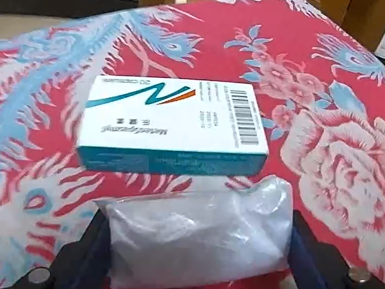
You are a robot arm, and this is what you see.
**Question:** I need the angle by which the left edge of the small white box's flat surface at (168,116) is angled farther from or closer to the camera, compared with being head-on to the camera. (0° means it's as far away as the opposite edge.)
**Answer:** Closer by 5°.

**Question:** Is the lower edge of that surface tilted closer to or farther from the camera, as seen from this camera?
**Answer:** Closer.

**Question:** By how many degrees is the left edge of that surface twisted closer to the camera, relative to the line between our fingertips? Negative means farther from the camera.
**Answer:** 7

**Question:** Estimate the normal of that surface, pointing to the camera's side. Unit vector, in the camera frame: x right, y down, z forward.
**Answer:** x=0.12, y=-0.61, z=-0.79

